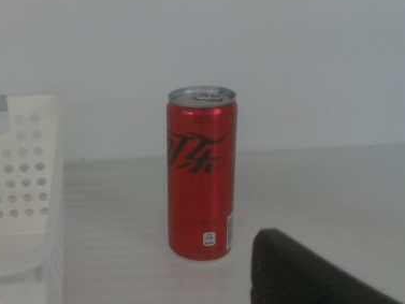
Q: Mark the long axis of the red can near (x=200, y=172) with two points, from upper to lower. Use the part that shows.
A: (x=202, y=86) and (x=199, y=261)
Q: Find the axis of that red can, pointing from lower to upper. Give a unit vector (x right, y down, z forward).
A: x=0.02, y=-0.88, z=-0.47
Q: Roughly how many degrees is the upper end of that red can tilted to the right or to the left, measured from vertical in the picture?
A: 1° to the right.
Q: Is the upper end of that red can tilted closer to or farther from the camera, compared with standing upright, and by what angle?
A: 5° closer to the camera.
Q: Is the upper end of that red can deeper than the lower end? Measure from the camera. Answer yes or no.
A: No.
